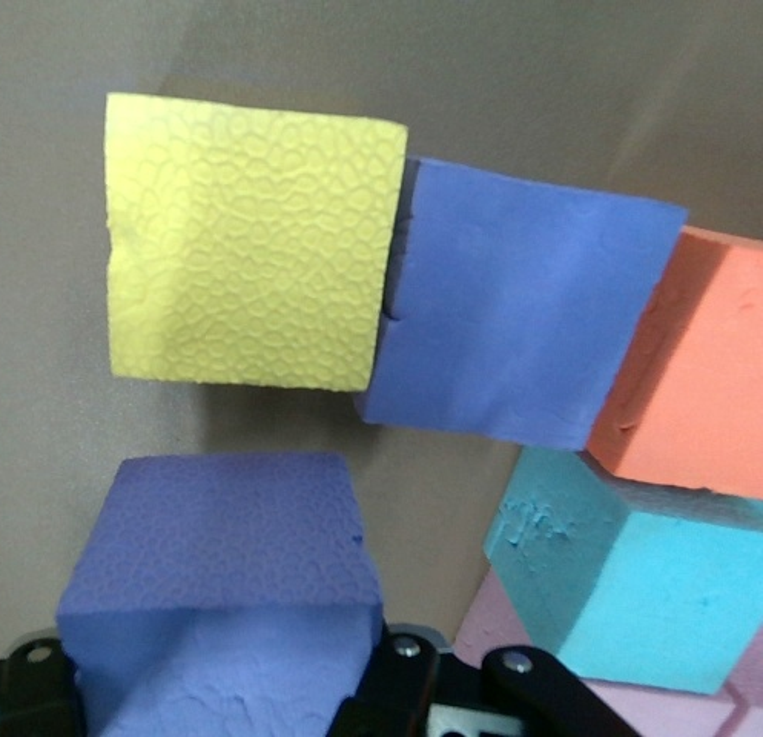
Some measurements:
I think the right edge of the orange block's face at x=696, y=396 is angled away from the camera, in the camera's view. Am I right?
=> yes
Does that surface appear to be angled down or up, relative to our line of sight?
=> down
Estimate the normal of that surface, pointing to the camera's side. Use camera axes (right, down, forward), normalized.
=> [0.17, 0.38, -0.91]
